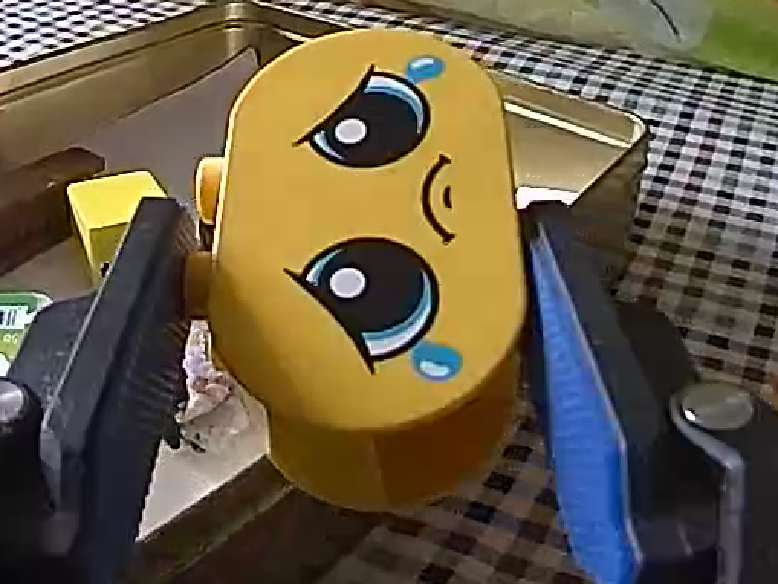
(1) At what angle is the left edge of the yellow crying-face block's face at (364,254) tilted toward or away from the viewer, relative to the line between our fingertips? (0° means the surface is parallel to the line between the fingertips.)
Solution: 6° away.
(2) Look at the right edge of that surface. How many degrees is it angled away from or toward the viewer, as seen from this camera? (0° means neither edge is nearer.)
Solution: 6° toward.
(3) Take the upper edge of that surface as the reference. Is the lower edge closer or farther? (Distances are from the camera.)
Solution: Closer.
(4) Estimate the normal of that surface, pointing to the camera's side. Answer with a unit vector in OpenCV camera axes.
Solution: x=-0.06, y=-0.50, z=-0.87
